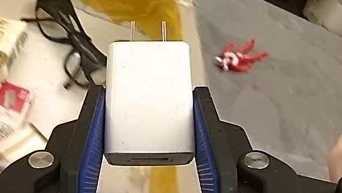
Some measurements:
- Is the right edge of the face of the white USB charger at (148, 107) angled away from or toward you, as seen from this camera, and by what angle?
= 3° away
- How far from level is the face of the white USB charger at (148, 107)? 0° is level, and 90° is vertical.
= 28°
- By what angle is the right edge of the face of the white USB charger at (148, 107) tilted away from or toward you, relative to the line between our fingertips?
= 2° away
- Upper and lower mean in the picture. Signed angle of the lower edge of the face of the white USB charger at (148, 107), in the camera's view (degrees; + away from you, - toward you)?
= -19
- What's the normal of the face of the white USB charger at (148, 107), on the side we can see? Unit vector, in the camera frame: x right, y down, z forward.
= (0.11, -0.36, -0.93)
